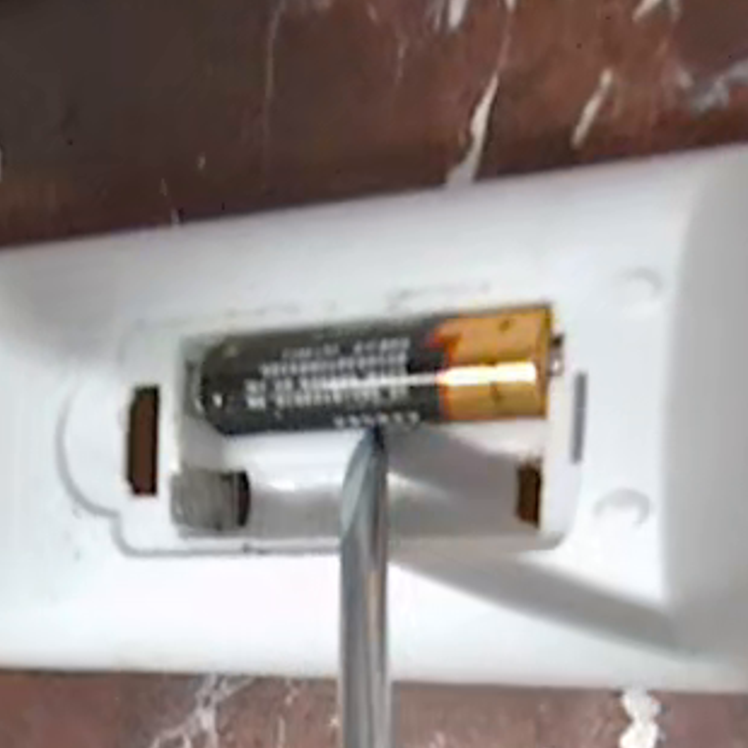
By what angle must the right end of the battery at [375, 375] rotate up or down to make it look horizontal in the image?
Turn it down by 5 deg
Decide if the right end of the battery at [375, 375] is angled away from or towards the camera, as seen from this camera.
Towards
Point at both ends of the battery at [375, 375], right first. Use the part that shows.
[558, 359] and [192, 391]
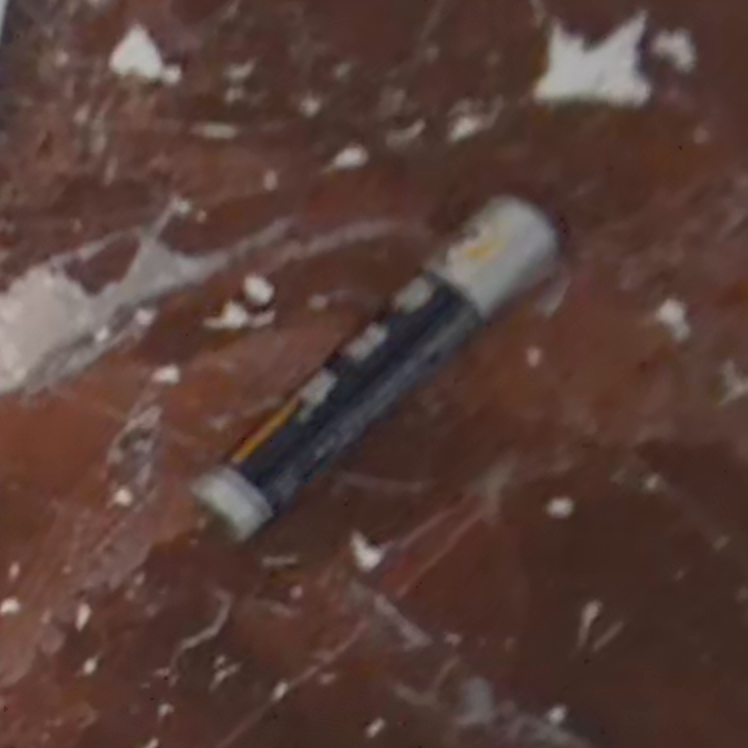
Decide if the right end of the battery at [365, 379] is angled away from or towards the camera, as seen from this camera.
Away
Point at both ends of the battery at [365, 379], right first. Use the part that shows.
[541, 214] and [215, 520]
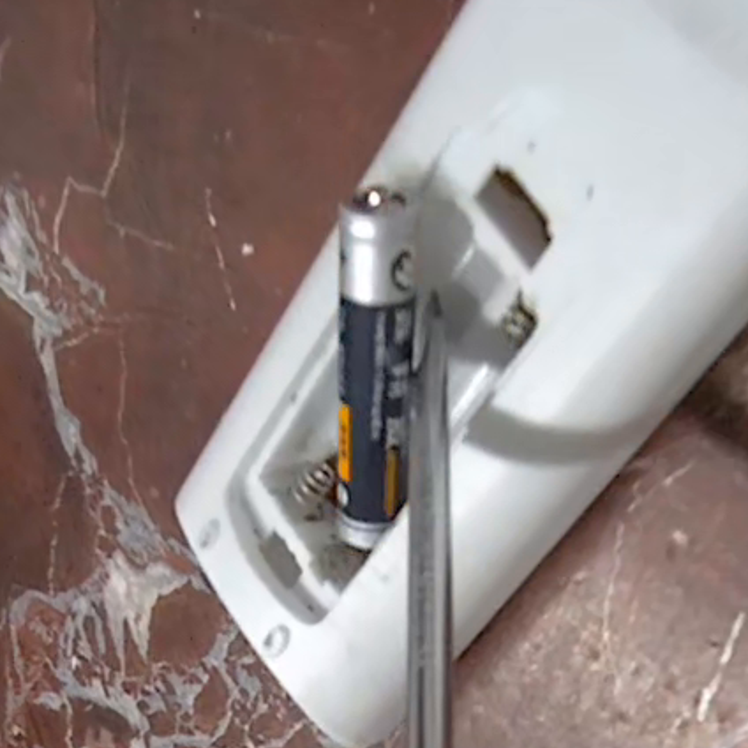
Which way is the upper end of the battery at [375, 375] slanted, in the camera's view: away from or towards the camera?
Towards
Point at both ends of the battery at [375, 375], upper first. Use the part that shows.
[380, 186] and [371, 549]
